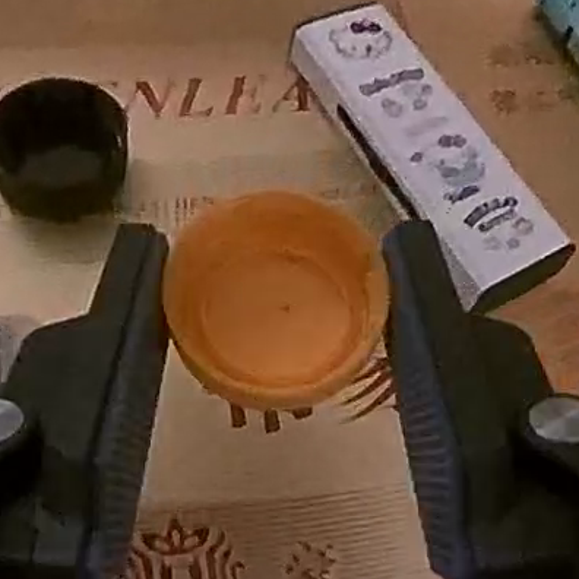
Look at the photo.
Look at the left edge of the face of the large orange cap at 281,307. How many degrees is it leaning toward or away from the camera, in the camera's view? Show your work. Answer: Normal (right, down, forward): x=0.09, y=-0.13, z=-0.99
Result: toward by 4 degrees
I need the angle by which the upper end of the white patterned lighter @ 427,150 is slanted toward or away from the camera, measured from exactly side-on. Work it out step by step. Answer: Ends: upper 318,11; lower 535,289
Axis, lower to upper (right, down, forward): x=-0.49, y=-0.79, z=0.37
Result: away by 25 degrees
